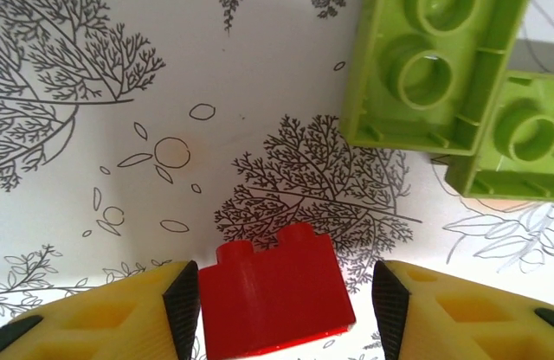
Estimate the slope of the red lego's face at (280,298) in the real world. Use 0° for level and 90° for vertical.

52°

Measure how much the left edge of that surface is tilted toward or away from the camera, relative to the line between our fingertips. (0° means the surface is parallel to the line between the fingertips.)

3° away from the camera

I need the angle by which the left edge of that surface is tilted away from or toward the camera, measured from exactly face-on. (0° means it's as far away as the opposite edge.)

4° away from the camera

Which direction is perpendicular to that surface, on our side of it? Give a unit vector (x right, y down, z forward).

(-0.08, -0.42, -0.91)

